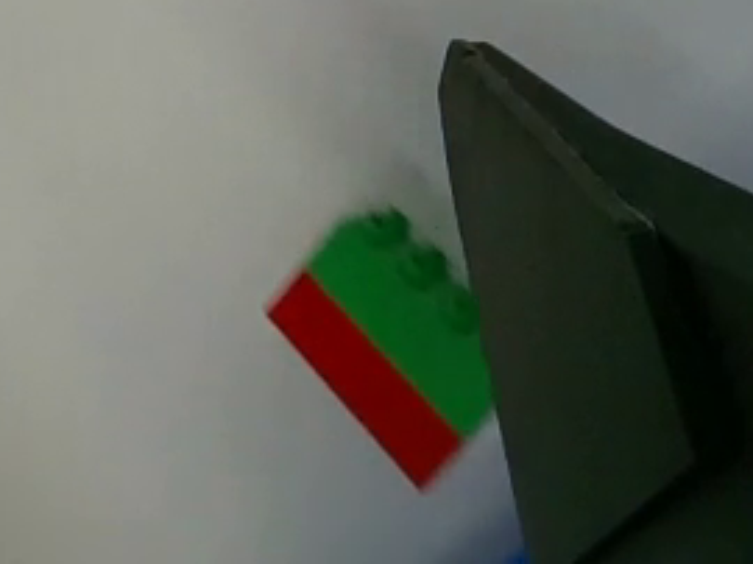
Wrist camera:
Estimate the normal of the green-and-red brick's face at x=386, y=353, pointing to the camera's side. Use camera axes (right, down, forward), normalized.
(-0.39, 0.12, -0.91)
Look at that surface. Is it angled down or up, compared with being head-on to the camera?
down
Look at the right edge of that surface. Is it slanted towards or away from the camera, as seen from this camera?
towards
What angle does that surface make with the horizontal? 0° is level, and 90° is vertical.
1 degree
